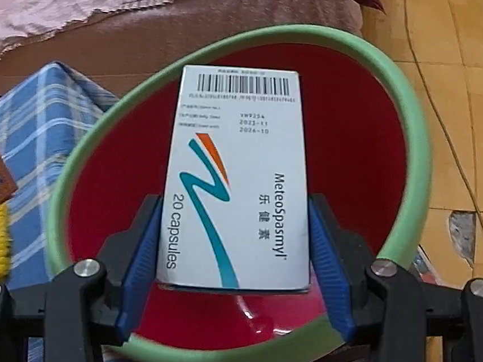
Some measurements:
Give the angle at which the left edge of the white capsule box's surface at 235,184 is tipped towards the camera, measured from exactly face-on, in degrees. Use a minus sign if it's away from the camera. 4
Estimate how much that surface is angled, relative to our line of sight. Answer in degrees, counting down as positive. -21
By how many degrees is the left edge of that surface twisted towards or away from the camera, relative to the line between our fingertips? 3° towards
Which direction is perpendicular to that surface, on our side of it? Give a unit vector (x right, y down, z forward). (0.08, -0.37, -0.93)
